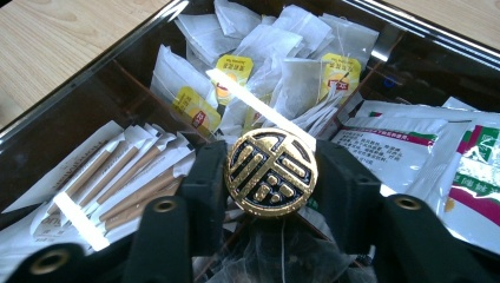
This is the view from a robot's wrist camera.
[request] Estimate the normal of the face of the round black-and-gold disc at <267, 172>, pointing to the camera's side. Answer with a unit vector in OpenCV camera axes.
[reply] x=-0.07, y=-0.34, z=-0.94
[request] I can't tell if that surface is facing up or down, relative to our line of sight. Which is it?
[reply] Up
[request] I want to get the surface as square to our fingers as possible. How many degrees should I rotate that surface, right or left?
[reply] Turn it 5° right
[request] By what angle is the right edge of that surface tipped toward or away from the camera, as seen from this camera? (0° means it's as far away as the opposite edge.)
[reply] 0°
